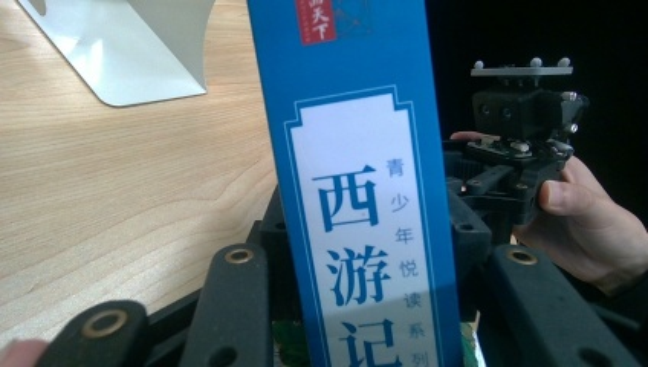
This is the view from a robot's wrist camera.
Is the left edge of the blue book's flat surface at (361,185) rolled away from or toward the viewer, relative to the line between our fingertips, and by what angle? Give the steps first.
Normal (right, down, forward): [-0.06, 0.22, -0.97]
Line between the fingertips: [1.00, 0.00, 0.00]
Result: 3° away from the viewer
